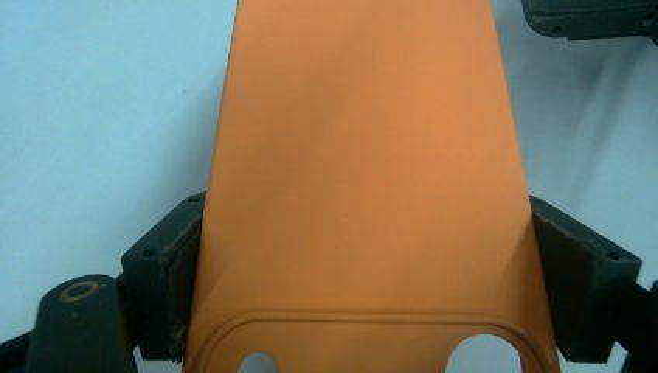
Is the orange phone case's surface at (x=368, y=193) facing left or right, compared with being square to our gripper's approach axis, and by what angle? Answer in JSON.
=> {"direction": "right", "degrees": 2}
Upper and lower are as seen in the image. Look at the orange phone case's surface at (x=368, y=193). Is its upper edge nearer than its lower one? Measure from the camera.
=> no
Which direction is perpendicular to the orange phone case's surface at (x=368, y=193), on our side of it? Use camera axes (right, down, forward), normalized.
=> [0.03, -0.32, -0.95]
